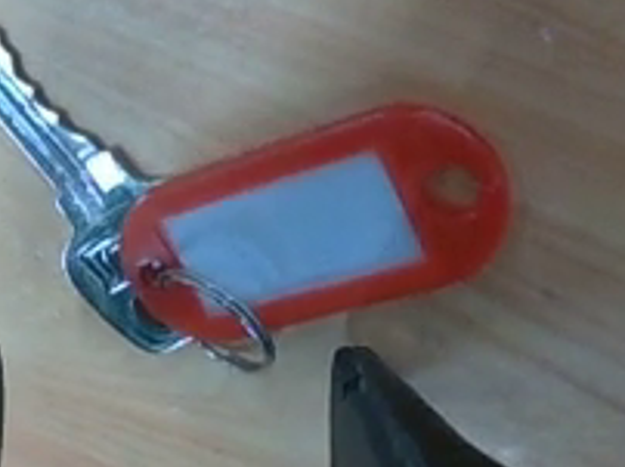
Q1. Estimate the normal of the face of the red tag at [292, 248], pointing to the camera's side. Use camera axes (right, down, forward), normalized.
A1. x=-0.30, y=0.50, z=-0.81

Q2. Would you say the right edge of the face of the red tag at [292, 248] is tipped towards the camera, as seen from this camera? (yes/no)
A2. yes

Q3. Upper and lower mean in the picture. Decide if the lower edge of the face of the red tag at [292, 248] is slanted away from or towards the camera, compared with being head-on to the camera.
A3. away

